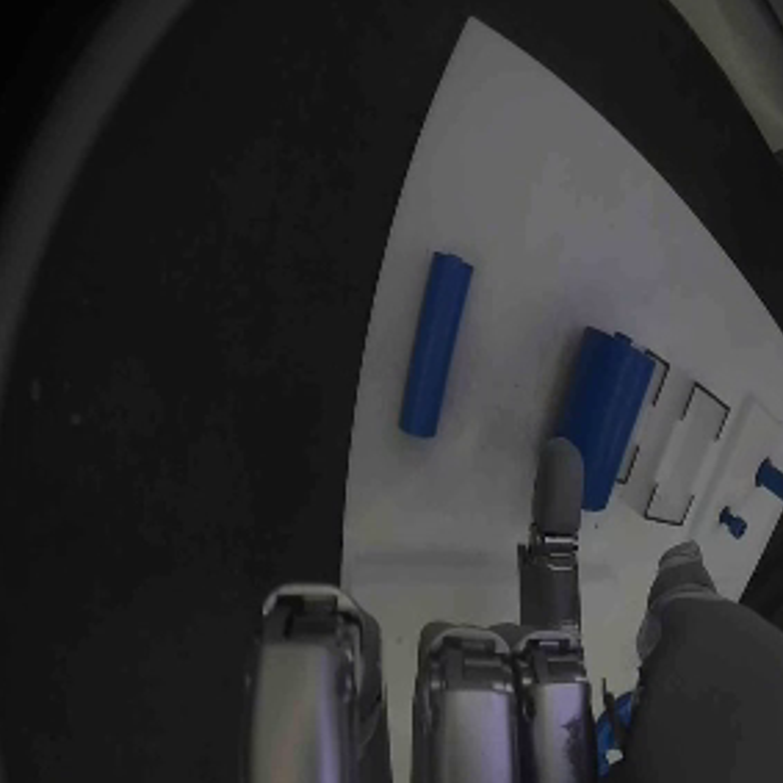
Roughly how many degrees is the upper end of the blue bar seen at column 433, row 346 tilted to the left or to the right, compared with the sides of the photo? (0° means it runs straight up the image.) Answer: 13 deg right
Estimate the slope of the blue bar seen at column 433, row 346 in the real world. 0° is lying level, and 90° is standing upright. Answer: 0 deg
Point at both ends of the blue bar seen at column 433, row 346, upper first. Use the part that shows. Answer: column 456, row 257 and column 415, row 436
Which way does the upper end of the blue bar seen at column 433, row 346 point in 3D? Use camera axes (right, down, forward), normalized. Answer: x=0.20, y=-0.96, z=-0.19
